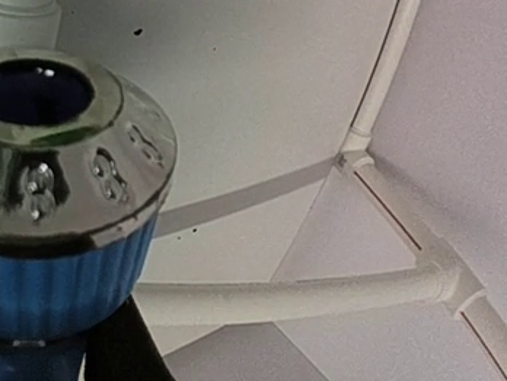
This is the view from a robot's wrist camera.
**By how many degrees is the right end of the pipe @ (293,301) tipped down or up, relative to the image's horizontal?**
Up by 6 deg.

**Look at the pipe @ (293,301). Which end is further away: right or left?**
The right end.

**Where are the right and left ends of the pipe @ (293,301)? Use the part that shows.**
(452,275) and (134,308)

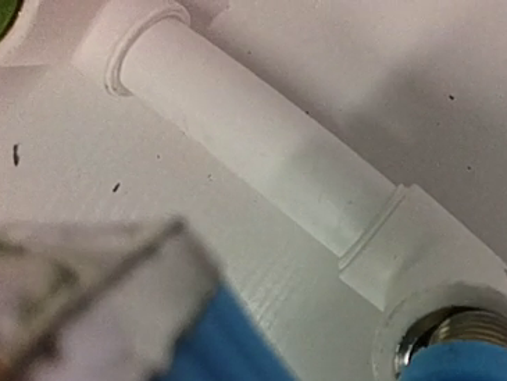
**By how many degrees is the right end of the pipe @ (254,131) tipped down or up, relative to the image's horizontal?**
Down by 38 deg.

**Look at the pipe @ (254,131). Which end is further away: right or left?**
The left end.

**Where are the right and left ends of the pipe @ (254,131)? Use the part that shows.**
(371,225) and (134,42)

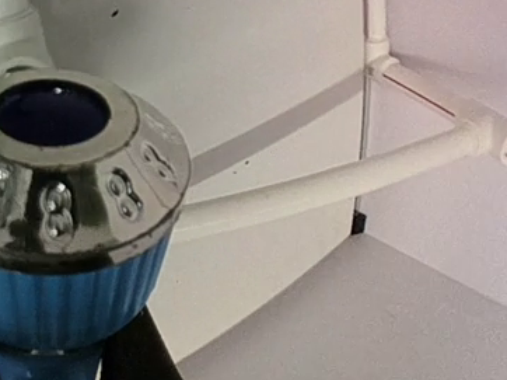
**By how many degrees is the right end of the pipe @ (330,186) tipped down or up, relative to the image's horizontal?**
Up by 17 deg.

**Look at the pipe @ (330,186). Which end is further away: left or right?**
The right end.

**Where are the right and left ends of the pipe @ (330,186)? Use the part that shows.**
(487,131) and (170,226)

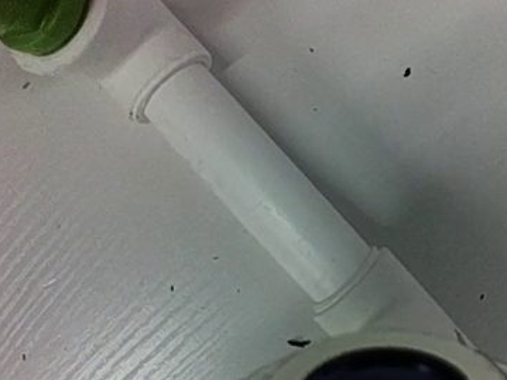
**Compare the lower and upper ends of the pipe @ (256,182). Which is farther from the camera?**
The upper end.

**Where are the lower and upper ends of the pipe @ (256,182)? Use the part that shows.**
(347,283) and (167,80)

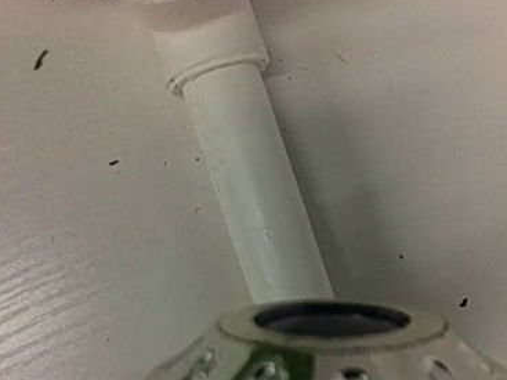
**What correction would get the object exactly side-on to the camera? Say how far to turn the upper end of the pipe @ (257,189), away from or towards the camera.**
Turn it towards the camera by 1 deg.

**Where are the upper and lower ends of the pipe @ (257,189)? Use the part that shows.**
(220,68) and (296,308)

